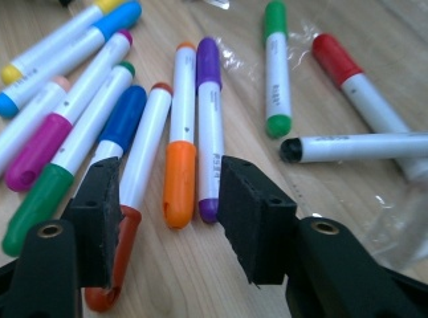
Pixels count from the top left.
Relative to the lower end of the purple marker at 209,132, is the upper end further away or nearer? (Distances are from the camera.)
Further away.
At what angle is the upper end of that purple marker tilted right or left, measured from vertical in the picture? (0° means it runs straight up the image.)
0 degrees.
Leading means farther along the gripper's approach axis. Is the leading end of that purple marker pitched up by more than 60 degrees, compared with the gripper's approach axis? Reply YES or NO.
NO
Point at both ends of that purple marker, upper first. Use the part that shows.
208,37 and 209,222
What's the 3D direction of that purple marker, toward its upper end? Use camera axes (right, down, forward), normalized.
x=-0.01, y=-0.88, z=0.47
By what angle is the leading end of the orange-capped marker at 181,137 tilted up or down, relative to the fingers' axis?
44 degrees up.
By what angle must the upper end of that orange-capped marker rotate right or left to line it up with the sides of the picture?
Turn it 3 degrees left.
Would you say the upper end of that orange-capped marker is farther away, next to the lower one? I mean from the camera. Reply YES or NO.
YES
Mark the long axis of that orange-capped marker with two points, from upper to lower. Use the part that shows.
186,43 and 177,228
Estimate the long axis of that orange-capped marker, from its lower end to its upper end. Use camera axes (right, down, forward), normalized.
x=-0.01, y=-0.88, z=0.48
